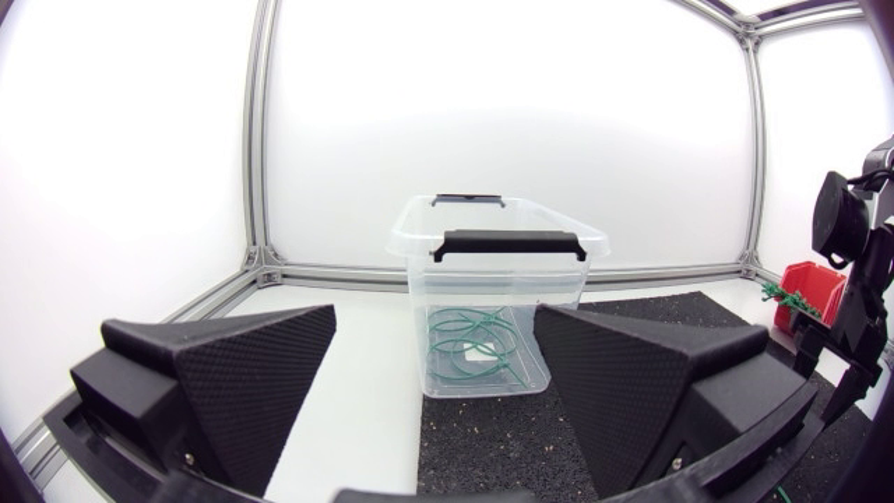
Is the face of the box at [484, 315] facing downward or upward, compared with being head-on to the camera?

Down.

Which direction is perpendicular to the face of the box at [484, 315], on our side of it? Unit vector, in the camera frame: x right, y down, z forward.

[0.00, 0.42, -0.91]

